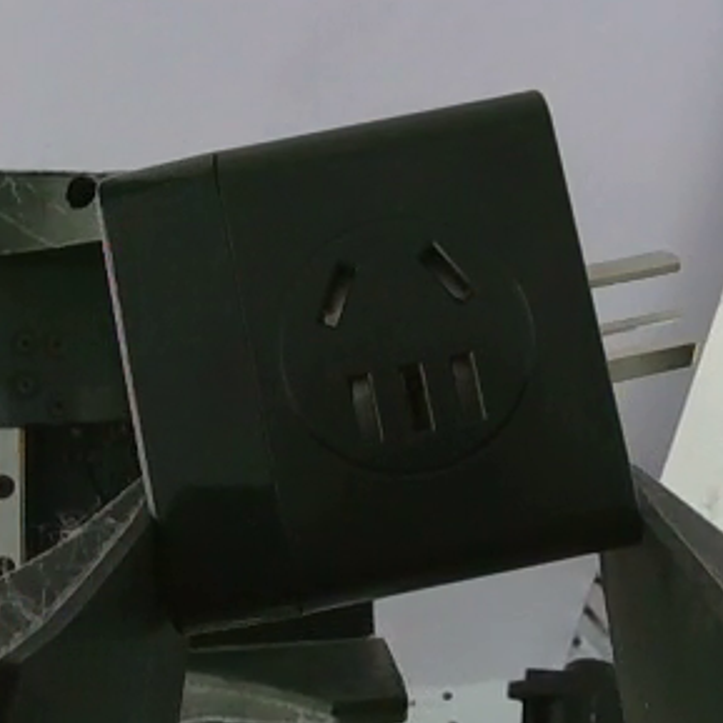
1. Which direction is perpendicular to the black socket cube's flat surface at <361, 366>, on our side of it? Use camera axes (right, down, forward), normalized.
(-0.08, -0.12, -0.99)
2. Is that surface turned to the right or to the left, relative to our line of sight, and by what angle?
to the left by 5 deg
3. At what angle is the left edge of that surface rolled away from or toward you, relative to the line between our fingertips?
away from me by 1 deg
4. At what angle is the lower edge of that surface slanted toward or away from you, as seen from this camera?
toward me by 7 deg
